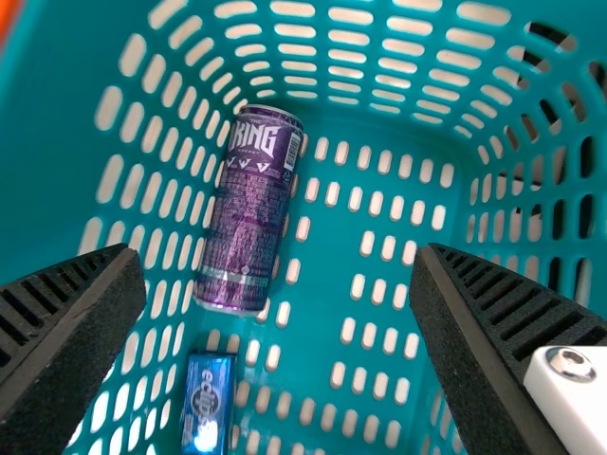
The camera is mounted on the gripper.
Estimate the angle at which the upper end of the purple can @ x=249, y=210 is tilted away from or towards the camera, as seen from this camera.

away by 2°

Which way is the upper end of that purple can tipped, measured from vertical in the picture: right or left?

right

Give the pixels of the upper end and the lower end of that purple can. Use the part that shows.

x=272, y=106 and x=227, y=313

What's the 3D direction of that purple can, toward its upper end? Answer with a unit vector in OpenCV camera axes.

(0.21, -0.98, 0.02)

